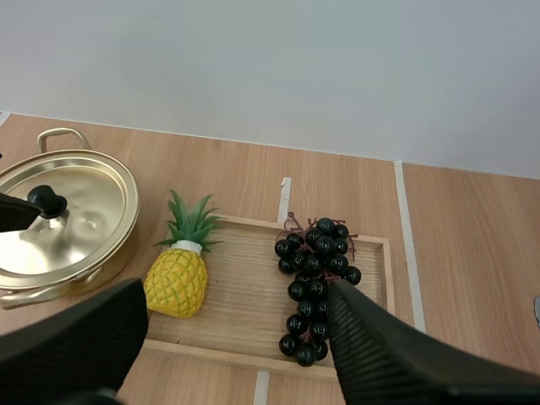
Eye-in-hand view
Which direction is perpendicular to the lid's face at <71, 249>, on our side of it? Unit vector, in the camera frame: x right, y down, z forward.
x=0.03, y=-0.59, z=-0.81
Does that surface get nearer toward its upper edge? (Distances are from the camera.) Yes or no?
No.
